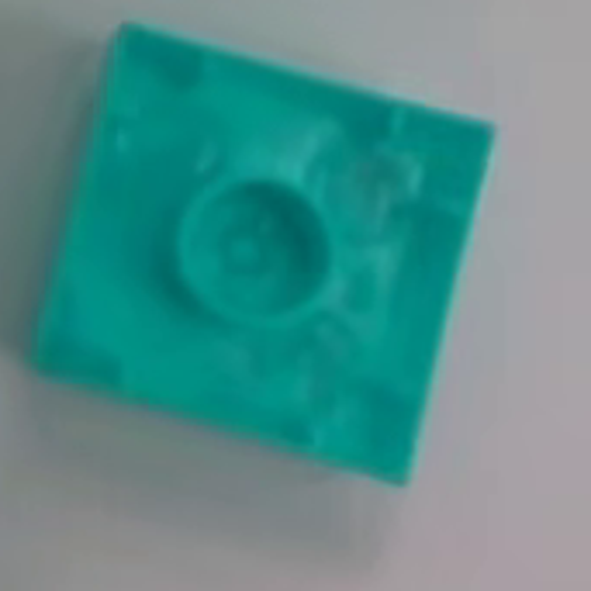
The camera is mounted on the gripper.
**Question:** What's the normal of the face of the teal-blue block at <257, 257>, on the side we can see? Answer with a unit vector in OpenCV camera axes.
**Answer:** [0.19, 0.01, -0.98]

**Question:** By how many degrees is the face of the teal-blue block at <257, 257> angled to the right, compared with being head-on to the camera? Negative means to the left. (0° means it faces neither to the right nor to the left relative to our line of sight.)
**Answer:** 10

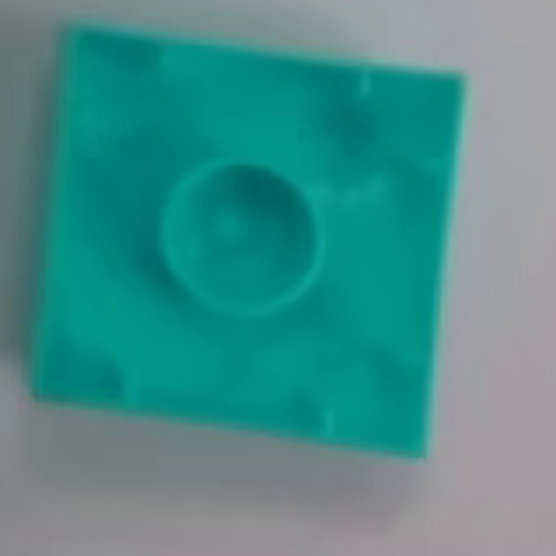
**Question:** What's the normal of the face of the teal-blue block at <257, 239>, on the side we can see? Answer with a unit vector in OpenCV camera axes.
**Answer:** [0.19, 0.16, -0.97]

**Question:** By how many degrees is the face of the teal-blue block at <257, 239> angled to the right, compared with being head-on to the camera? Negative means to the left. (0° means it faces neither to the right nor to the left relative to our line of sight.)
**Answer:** 11

